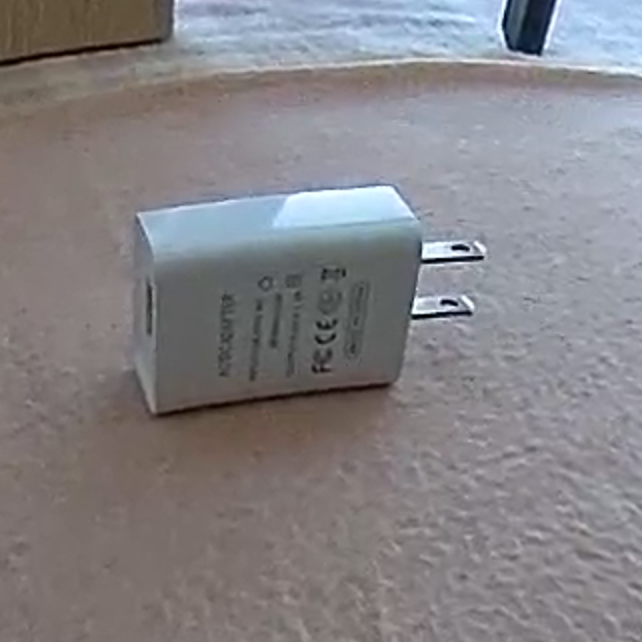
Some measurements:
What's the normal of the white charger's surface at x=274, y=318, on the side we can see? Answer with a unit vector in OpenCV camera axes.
x=0.27, y=0.50, z=-0.82
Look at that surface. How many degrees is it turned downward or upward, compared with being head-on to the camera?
31° downward
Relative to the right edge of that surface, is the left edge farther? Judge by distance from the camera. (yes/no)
No
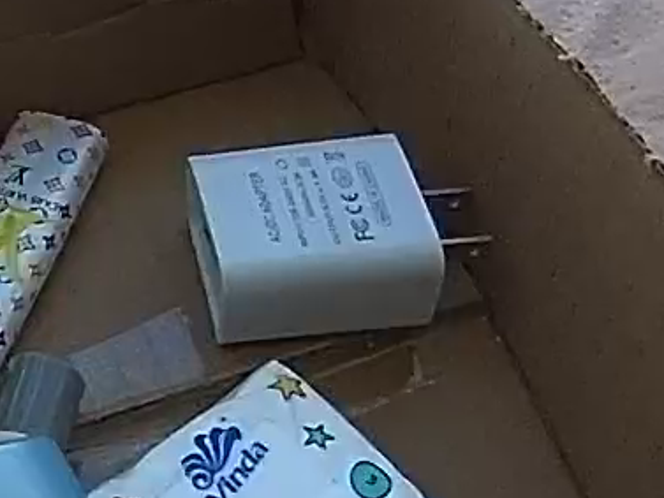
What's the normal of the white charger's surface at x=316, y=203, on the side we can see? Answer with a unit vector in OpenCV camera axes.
x=0.12, y=-0.62, z=-0.78
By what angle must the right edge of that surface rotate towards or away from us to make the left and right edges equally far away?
Turn it 8° towards us
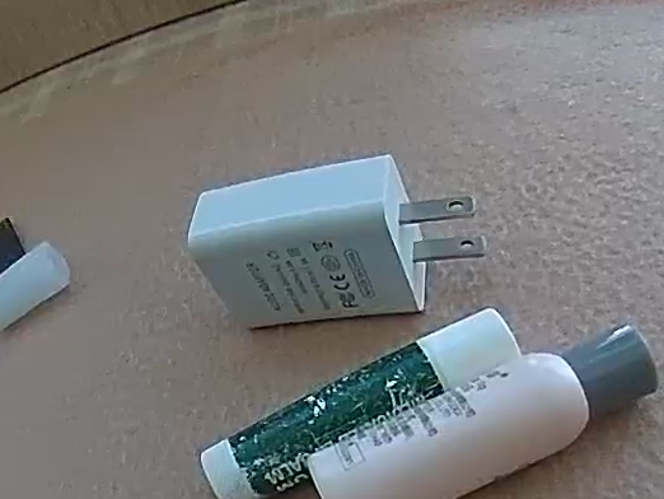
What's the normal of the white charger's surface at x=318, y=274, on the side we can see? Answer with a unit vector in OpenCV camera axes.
x=-0.12, y=0.70, z=-0.71
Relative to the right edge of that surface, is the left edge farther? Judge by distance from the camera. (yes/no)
Yes
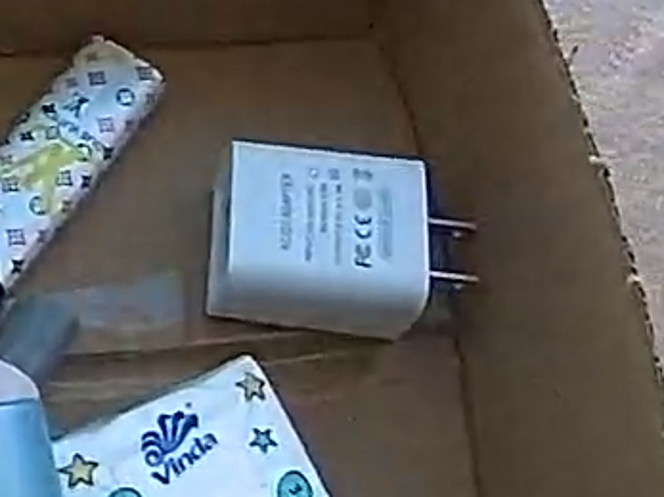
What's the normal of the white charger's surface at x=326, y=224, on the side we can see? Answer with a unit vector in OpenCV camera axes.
x=0.27, y=-0.41, z=-0.87
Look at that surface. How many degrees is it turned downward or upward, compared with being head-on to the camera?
26° upward
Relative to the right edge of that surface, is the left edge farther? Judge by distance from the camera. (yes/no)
No
